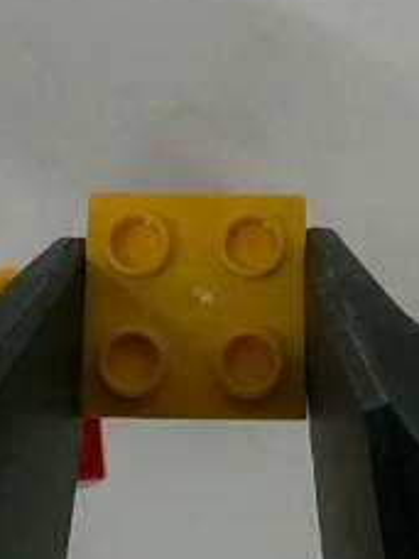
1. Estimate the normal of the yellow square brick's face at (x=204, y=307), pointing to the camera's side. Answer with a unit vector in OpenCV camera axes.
[-0.06, -0.17, -0.98]
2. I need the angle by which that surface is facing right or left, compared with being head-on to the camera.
3° left
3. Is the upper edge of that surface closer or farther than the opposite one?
farther
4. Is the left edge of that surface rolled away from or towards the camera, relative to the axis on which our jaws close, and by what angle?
1° away from the camera
